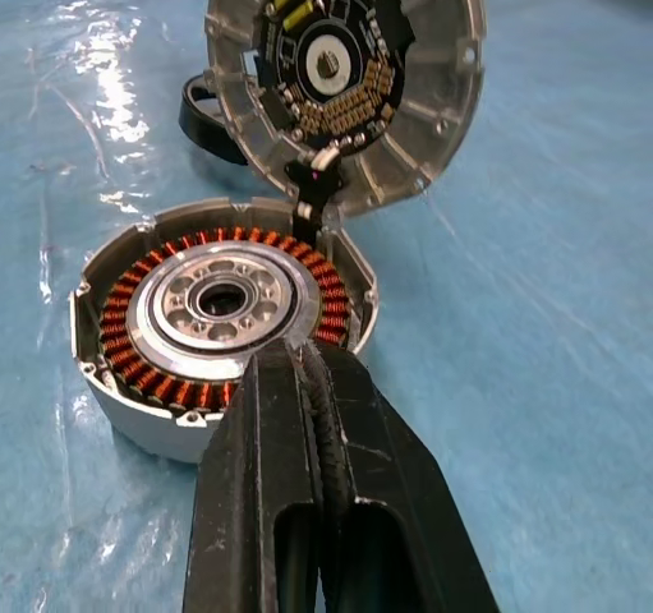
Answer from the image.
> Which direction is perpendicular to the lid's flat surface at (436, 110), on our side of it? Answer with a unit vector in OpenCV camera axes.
x=-0.59, y=0.39, z=-0.71
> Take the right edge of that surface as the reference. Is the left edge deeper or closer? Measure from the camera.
deeper
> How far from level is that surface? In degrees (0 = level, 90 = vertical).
76 degrees
